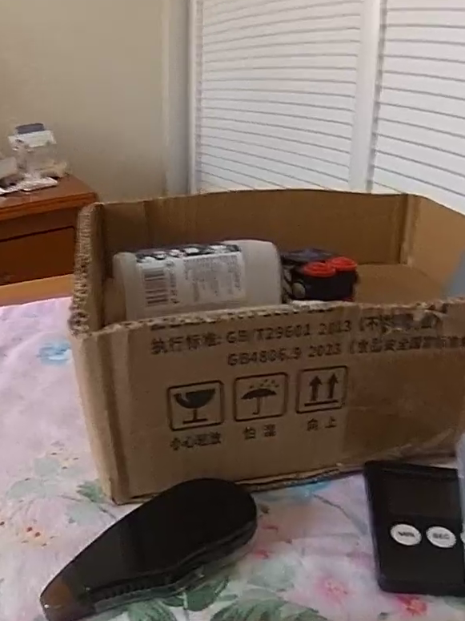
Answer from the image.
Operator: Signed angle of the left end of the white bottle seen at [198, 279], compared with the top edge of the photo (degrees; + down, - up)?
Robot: 6
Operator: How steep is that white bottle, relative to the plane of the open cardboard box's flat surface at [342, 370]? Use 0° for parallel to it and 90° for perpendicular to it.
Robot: 8 degrees
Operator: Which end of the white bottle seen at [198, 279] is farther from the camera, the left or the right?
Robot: The right end
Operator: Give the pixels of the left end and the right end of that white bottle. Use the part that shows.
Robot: [114, 290] and [283, 273]
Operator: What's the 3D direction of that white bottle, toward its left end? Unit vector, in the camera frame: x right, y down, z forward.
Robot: x=-0.93, y=0.10, z=-0.35
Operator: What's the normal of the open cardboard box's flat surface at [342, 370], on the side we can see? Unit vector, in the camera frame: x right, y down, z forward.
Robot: x=0.22, y=0.37, z=-0.90
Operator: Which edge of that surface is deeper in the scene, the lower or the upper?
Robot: The lower edge
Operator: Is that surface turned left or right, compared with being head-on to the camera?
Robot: Right
